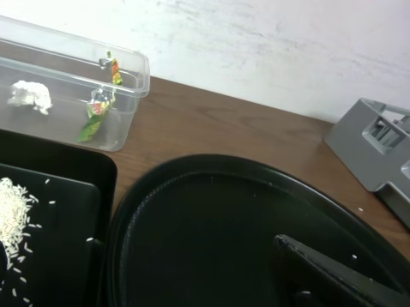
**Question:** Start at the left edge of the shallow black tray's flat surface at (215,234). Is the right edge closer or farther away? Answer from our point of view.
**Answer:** farther away

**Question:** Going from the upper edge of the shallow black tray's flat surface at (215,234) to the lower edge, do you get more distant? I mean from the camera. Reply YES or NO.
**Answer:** NO

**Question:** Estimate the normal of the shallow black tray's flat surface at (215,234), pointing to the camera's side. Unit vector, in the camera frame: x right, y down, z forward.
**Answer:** [0.38, -0.75, -0.54]

